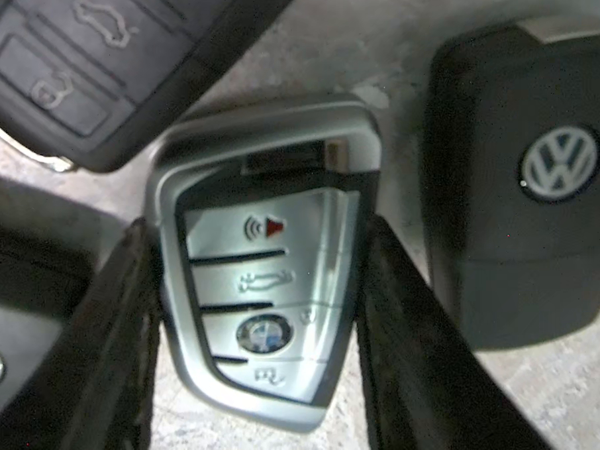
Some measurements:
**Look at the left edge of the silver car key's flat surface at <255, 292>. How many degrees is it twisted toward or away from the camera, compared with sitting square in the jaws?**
Toward by 2°.

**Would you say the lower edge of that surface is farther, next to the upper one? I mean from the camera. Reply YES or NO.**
YES

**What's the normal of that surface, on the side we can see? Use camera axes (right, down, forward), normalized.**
(0.13, 0.61, -0.78)

